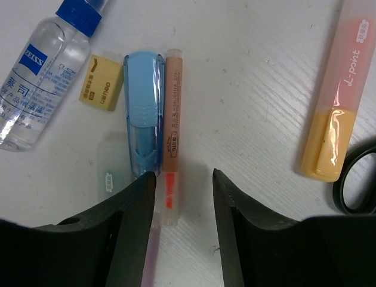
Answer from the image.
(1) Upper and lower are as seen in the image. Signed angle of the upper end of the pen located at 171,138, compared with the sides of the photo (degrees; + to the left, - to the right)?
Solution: -2
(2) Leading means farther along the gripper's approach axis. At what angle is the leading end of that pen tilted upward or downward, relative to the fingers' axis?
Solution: up by 46°
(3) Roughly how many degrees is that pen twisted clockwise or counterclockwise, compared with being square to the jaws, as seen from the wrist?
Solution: CW by 4°
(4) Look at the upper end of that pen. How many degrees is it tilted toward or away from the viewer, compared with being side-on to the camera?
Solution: toward by 5°
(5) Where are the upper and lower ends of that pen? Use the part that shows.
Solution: 174,49 and 169,226
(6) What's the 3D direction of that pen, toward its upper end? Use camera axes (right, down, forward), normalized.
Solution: [0.04, -0.99, -0.10]
